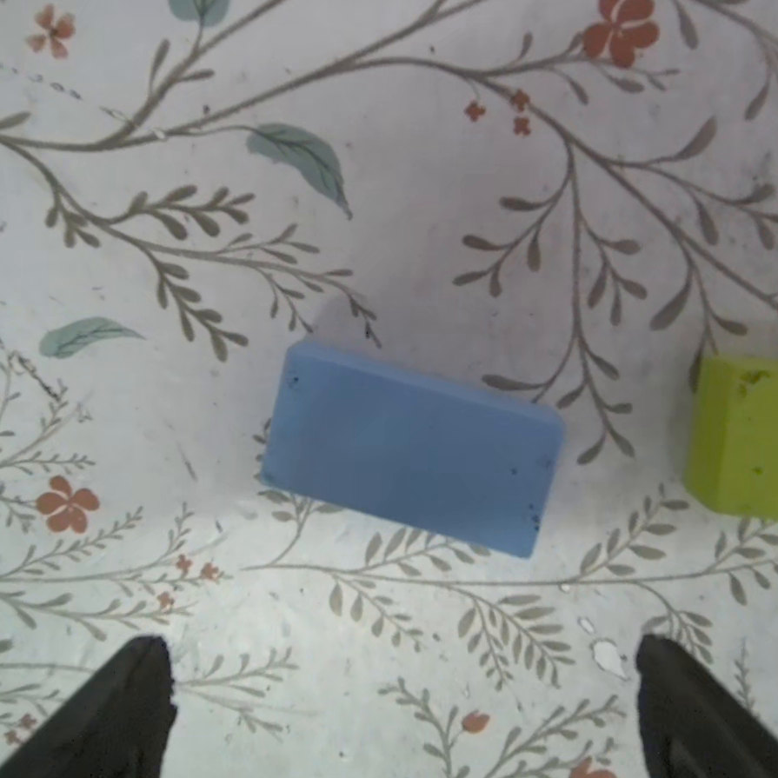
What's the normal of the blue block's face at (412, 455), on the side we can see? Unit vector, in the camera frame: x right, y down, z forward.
x=-0.08, y=0.17, z=-0.98

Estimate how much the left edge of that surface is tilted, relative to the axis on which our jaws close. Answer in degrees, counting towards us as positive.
-4

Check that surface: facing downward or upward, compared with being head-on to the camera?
down

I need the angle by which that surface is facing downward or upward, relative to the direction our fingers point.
21° up

